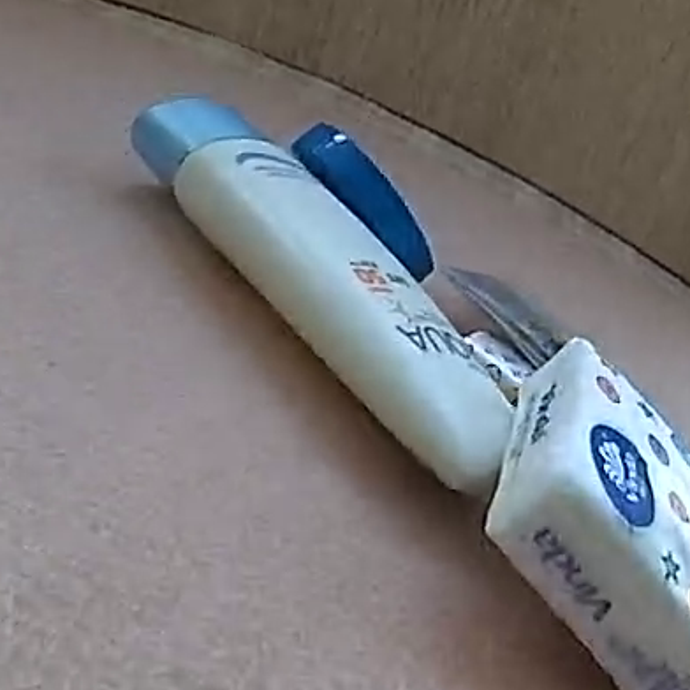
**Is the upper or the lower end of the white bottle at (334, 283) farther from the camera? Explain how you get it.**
Ends: lower (495, 481); upper (152, 103)
Axis, upper to lower (right, down, forward): [0.54, 0.62, -0.57]
Result: Upper

